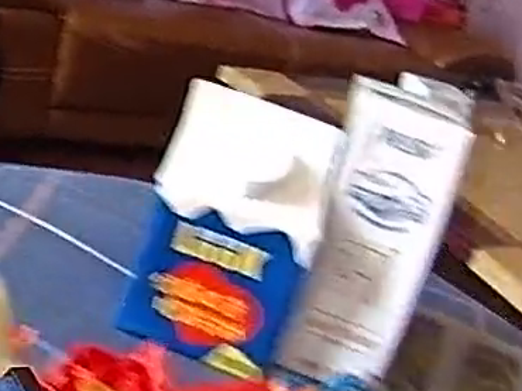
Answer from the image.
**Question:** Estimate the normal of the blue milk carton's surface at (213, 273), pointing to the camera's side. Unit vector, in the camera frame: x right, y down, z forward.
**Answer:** (-0.05, 0.31, -0.95)

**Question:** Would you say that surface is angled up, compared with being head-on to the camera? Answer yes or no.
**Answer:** No

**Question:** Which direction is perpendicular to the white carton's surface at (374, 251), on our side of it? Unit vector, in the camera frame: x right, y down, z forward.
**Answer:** (-0.13, 0.28, -0.95)

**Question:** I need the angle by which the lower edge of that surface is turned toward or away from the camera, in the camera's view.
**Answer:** Away from the camera by 20°

